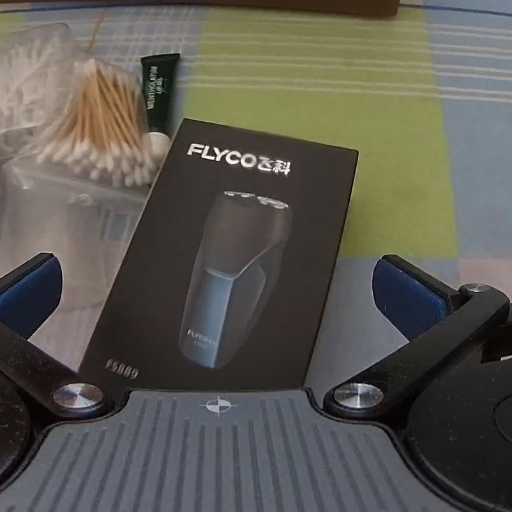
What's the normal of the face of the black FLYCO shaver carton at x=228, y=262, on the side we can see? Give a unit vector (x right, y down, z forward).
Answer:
(-0.07, -0.35, -0.94)
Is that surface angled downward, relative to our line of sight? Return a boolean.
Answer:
False
